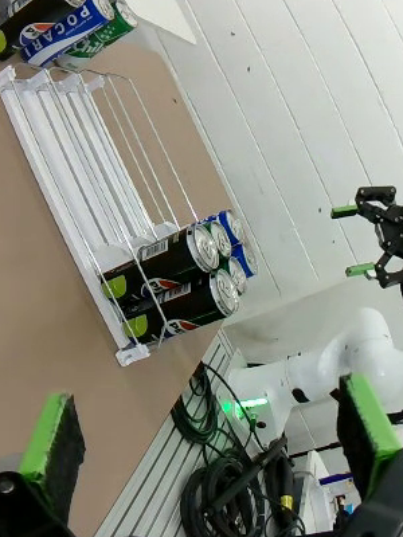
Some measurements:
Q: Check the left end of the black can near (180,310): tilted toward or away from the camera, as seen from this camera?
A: away from the camera
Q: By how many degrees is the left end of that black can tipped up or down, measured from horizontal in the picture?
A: 19 degrees down
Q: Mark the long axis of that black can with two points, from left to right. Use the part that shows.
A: (123,329) and (236,290)
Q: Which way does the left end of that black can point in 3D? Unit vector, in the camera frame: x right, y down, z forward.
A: [-0.87, 0.33, 0.36]
